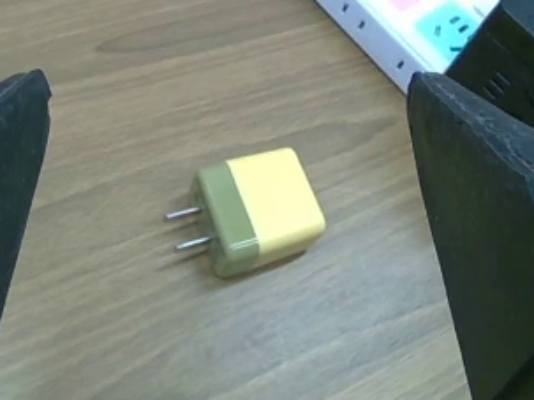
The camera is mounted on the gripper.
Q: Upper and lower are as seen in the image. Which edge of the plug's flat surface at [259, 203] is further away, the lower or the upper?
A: upper
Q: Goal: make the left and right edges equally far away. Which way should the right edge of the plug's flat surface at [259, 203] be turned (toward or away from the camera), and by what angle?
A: turn it 16 deg toward the camera
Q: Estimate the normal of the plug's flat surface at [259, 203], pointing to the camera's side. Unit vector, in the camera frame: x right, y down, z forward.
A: [0.26, -0.38, -0.89]
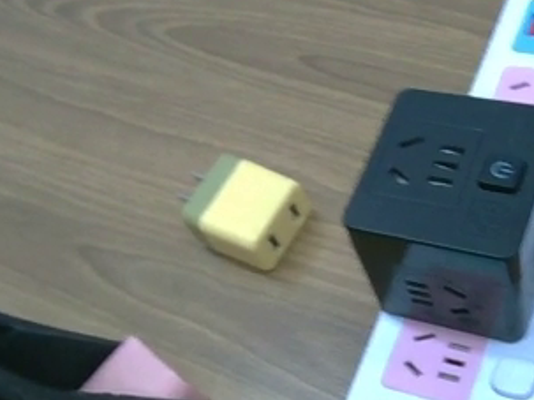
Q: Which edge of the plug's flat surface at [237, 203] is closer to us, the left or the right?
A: right
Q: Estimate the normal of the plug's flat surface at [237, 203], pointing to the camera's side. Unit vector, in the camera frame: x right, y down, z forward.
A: [-0.33, -0.55, -0.77]
